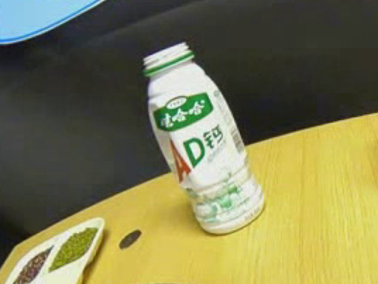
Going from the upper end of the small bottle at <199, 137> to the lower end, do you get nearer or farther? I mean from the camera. Farther.
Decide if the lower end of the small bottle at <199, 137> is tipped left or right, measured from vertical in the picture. Right.
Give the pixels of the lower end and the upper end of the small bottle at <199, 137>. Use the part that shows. <240, 227> and <166, 48>
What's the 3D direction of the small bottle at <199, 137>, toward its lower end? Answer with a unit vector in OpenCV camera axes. (0.40, 0.90, 0.18)
